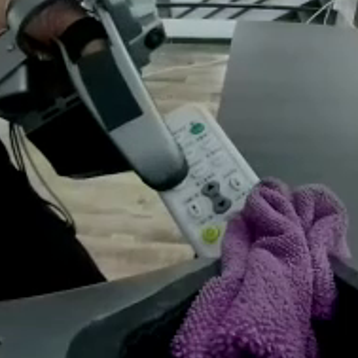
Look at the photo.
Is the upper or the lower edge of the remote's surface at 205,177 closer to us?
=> Lower
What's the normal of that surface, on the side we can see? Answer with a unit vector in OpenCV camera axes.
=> x=-0.16, y=-0.32, z=-0.93
